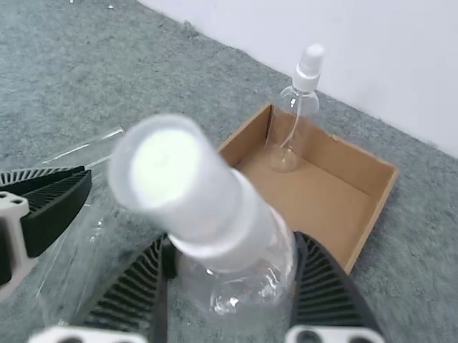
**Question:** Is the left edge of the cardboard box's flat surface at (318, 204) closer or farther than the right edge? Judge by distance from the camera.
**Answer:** closer

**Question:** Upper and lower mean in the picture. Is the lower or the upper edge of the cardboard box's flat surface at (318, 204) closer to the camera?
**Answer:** the lower edge

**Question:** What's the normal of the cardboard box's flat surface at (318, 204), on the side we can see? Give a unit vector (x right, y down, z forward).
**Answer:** [0.09, -0.62, -0.78]

